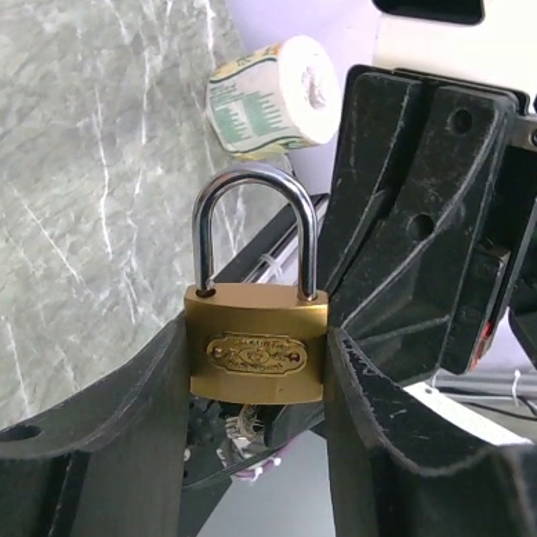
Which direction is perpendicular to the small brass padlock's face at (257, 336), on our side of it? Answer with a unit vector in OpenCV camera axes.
(-0.06, 0.30, -0.95)
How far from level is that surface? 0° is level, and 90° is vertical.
60°.
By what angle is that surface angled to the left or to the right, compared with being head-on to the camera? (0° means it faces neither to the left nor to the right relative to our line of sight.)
5° to the left.
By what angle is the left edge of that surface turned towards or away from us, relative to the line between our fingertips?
1° away from us.
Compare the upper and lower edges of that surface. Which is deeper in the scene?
The lower edge.
